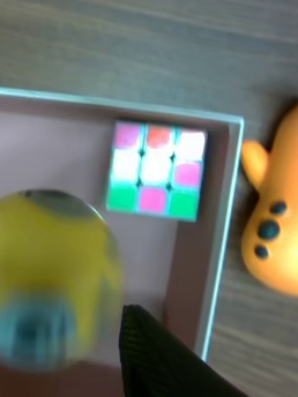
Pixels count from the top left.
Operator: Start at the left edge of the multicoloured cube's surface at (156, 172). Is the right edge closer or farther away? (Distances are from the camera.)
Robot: Farther away.
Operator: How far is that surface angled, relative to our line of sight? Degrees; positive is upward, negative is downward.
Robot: 0
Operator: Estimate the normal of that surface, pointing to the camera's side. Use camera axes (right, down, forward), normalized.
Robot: [0.16, 0.06, -0.99]
